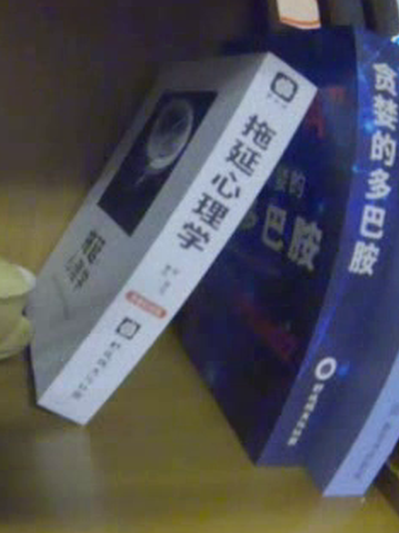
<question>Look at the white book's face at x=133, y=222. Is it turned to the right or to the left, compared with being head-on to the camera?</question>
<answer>Left</answer>
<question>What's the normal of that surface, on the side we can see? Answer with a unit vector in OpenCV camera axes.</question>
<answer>x=-0.75, y=-0.48, z=-0.45</answer>
